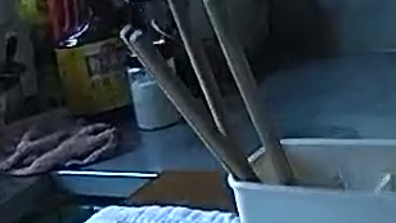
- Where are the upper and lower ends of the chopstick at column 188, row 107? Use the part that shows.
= column 126, row 28 and column 251, row 185
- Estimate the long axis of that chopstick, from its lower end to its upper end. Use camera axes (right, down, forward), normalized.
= [-0.59, -0.73, -0.35]
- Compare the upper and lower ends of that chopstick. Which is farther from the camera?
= The lower end
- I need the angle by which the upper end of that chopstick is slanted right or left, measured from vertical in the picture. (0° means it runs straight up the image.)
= 38 deg left
